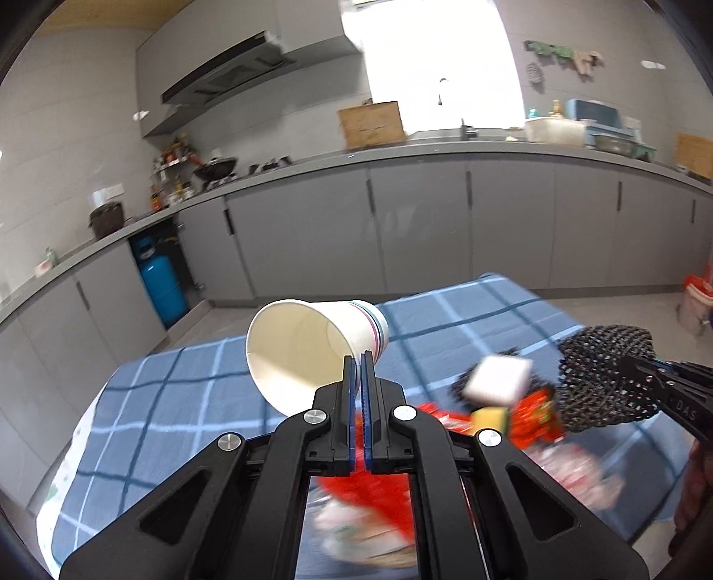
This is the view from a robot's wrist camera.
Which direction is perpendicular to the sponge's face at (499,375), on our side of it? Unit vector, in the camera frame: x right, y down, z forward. [-0.39, -0.82, -0.41]
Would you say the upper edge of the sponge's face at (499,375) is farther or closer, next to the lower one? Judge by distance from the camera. farther
